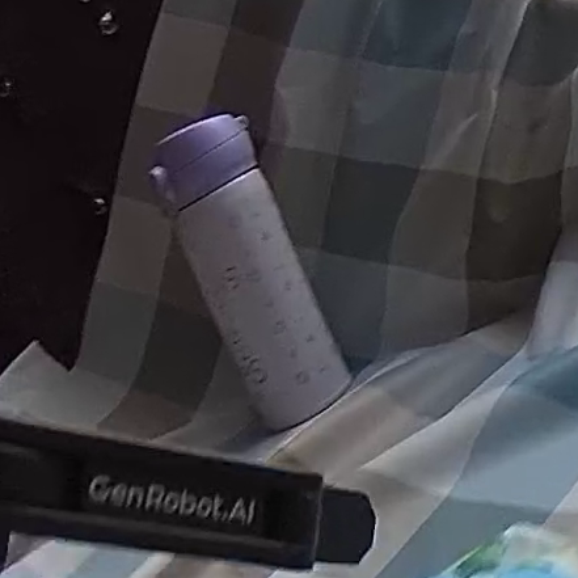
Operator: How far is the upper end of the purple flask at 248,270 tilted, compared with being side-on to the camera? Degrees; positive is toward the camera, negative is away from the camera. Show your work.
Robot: Ends: upper 189,122; lower 316,416
Axis, lower to upper (right, down, forward): [-0.44, -0.89, -0.13]
Result: 6
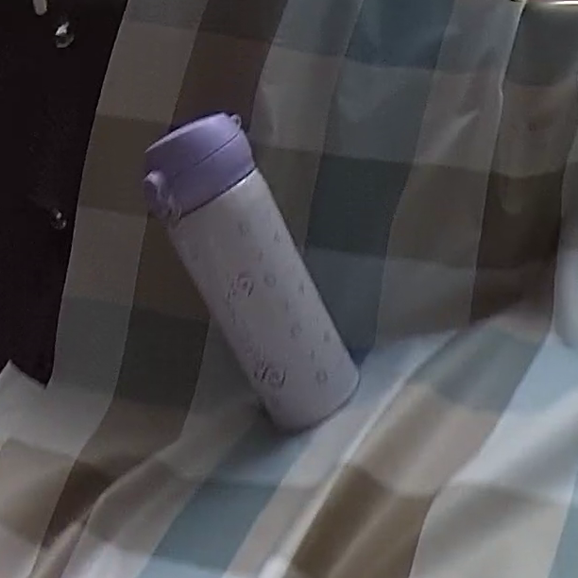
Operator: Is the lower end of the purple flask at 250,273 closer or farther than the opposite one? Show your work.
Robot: Ends: lower 328,418; upper 183,124
Axis, upper to lower (right, down, forward): [0.45, 0.84, 0.29]
Result: farther
